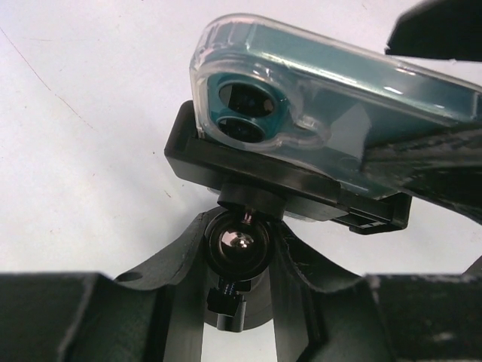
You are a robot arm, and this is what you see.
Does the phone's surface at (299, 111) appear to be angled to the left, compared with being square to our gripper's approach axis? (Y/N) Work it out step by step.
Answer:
Normal (right, down, forward): [-0.25, 0.90, -0.36]
Fingers: [-0.01, -0.75, 0.66]
Result: Y
